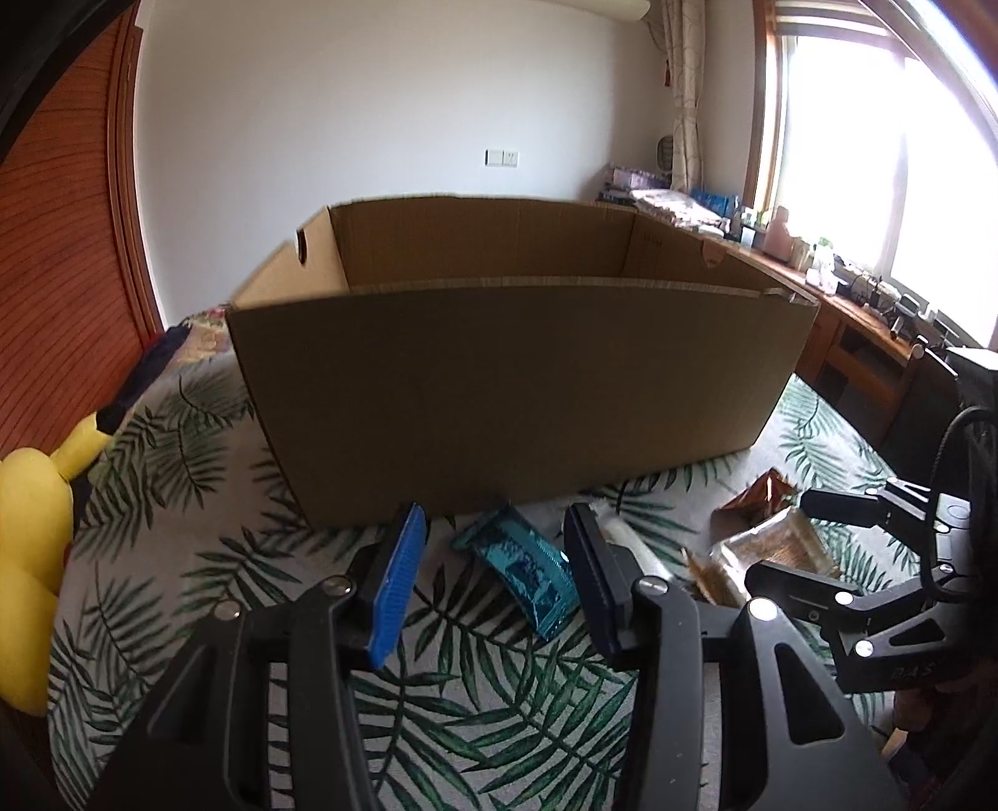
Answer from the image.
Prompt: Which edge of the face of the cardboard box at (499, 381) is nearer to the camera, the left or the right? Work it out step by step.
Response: Normal (right, down, forward): x=0.26, y=0.63, z=-0.73
Result: left

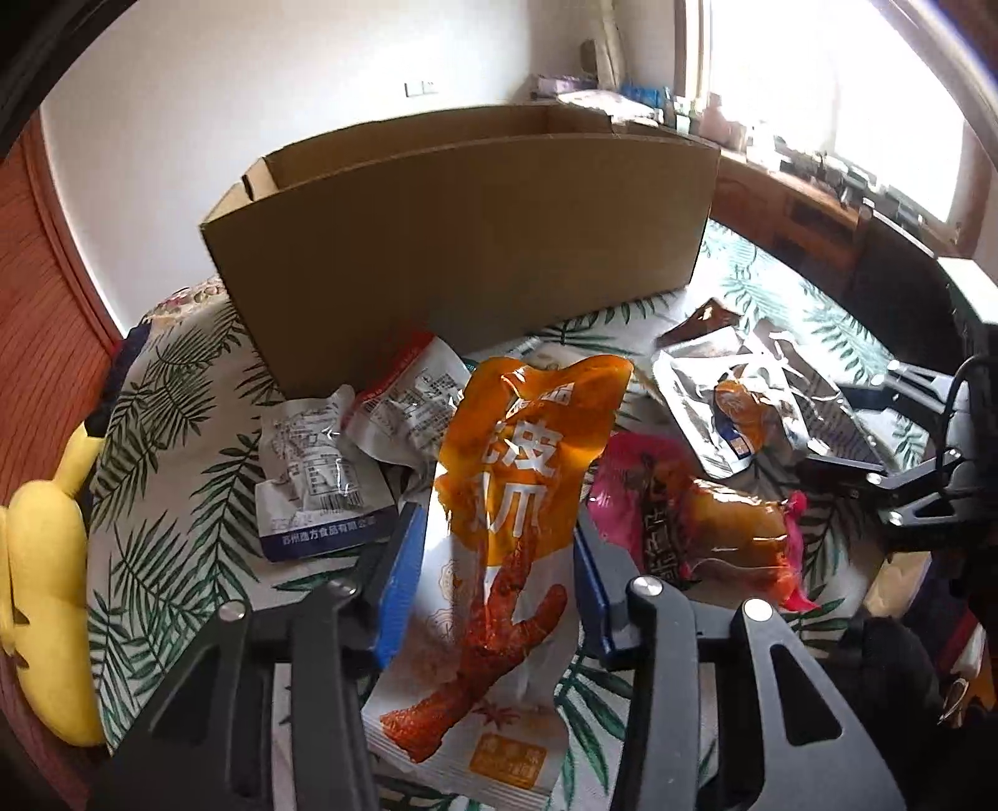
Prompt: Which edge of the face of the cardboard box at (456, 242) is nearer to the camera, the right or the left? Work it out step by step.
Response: Normal (right, down, forward): x=0.44, y=0.70, z=-0.57
Result: left

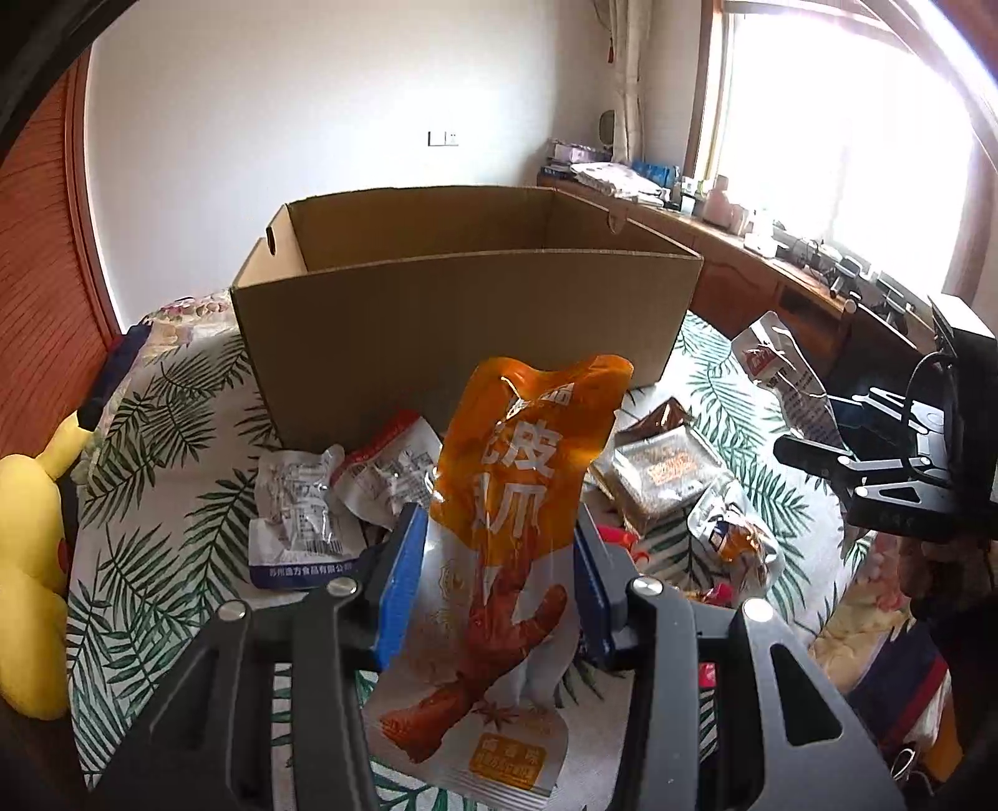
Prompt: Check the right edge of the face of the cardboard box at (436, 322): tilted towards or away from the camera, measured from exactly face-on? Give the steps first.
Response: Normal (right, down, forward): x=0.38, y=0.66, z=-0.65
Result: away

